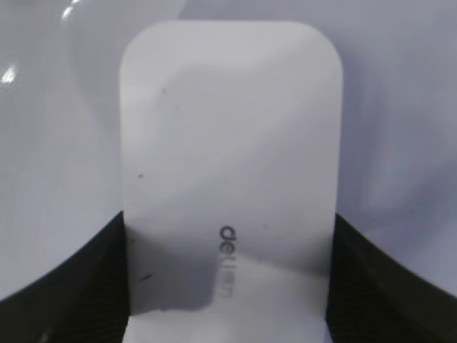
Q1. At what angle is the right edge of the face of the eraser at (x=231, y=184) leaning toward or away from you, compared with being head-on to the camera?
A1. 1 degree toward me

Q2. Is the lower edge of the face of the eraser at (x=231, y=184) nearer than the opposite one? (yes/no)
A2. No

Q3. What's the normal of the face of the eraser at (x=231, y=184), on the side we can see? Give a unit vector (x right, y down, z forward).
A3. x=-0.02, y=0.15, z=-0.99

